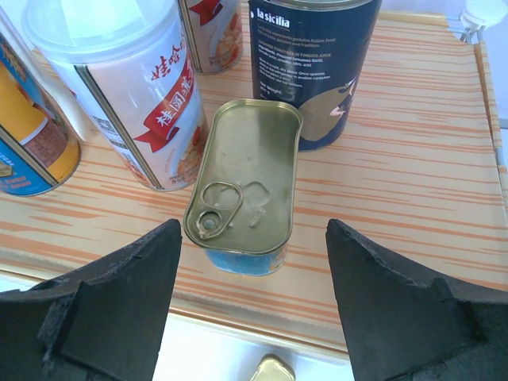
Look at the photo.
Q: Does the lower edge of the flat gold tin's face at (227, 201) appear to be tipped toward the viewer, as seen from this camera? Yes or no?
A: yes
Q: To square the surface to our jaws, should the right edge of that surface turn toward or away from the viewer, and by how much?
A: turn it toward the viewer by 2°
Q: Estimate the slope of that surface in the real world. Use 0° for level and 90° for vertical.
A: 6°
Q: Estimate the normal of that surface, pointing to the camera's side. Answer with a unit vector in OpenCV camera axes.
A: x=0.04, y=-0.51, z=-0.86
